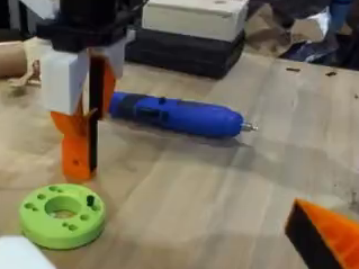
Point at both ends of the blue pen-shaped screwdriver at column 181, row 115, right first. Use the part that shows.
column 256, row 129 and column 110, row 103
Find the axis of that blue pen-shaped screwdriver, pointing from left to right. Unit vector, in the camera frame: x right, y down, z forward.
(0.96, 0.20, -0.19)
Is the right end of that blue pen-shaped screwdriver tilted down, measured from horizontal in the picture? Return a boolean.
true
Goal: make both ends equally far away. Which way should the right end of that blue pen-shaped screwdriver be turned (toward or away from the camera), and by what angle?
turn it away from the camera by 11°
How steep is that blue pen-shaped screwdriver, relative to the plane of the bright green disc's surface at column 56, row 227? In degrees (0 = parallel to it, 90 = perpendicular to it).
2°
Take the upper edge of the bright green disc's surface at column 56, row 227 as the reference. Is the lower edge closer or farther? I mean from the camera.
closer
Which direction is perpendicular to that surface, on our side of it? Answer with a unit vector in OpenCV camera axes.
(0.12, -0.87, -0.47)
